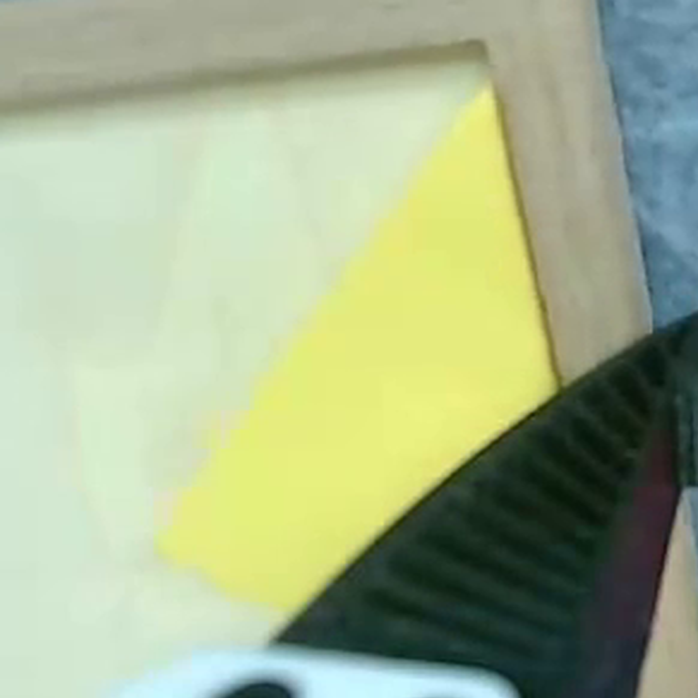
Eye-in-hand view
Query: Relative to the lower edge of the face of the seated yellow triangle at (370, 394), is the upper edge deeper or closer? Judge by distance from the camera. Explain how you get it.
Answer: Normal (right, down, forward): x=-0.39, y=0.44, z=-0.81
Result: closer
